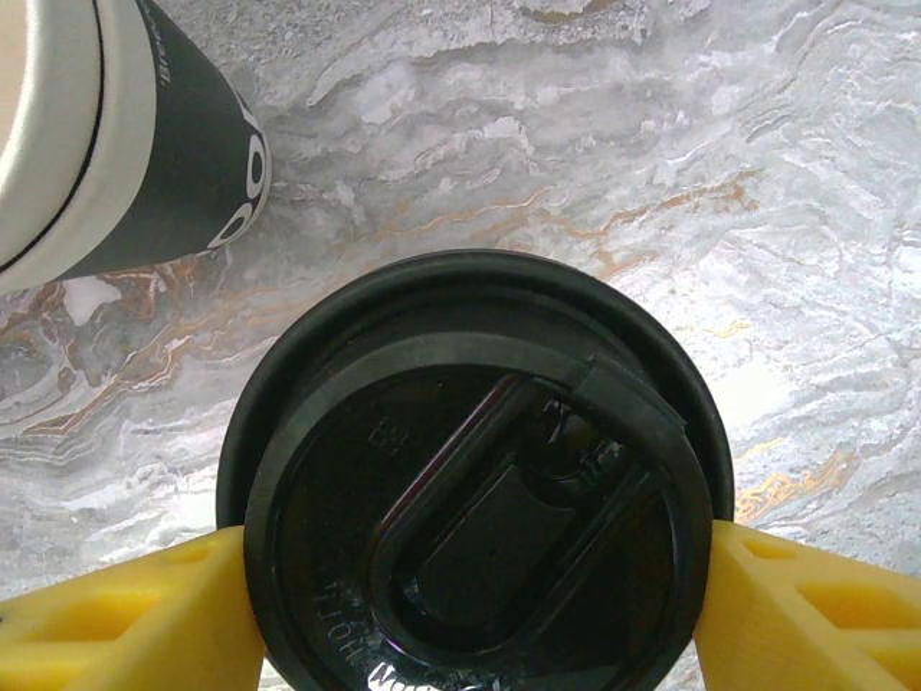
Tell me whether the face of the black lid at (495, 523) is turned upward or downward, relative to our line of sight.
Downward
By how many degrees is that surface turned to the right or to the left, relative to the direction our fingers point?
1° to the left
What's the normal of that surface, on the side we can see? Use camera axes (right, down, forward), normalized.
(-0.04, 0.24, -0.97)
